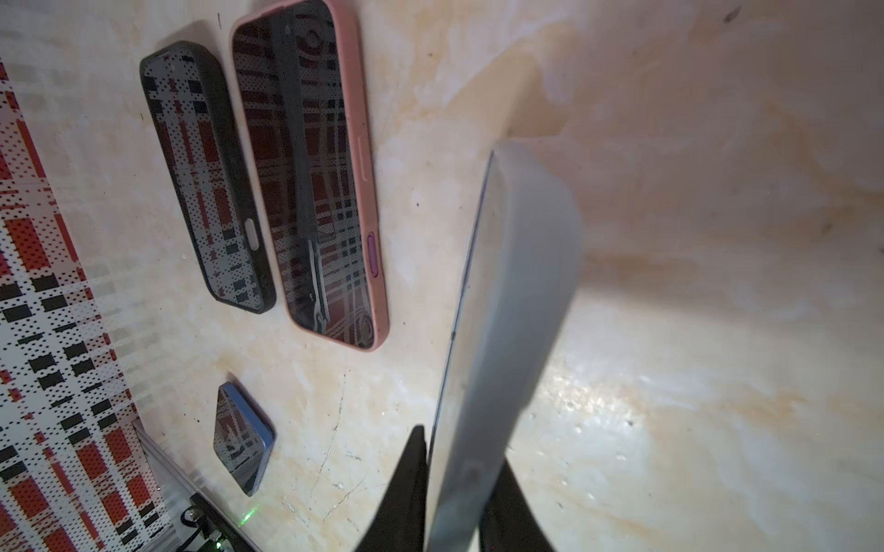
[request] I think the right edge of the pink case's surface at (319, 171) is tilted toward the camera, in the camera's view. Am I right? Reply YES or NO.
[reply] YES
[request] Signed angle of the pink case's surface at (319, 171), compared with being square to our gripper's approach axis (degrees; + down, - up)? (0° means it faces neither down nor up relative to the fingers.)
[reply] -6
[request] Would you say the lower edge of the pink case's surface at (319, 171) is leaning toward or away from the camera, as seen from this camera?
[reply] away
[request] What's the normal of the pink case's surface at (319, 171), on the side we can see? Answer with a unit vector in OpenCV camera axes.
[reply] x=-0.49, y=0.33, z=-0.81
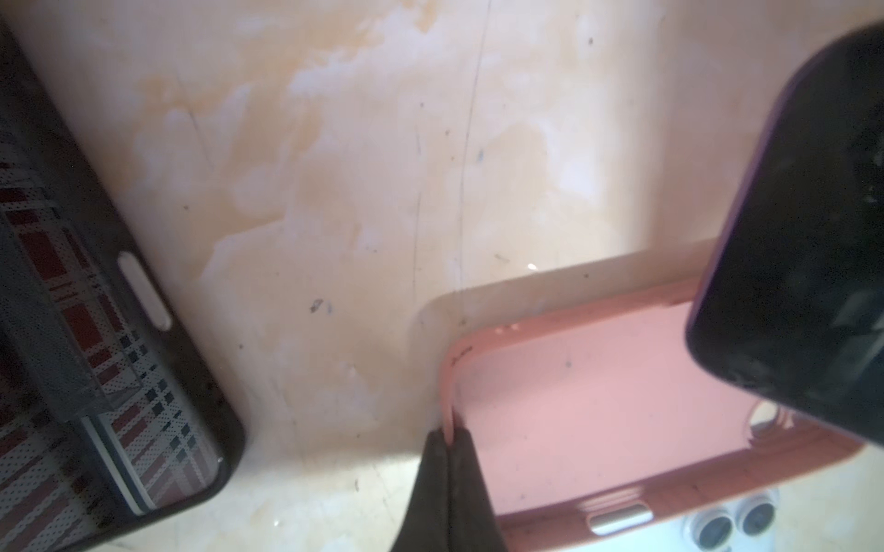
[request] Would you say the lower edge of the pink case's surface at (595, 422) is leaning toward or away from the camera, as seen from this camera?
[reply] away
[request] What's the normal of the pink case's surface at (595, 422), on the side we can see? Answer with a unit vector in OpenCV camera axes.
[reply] x=0.11, y=0.25, z=-0.96
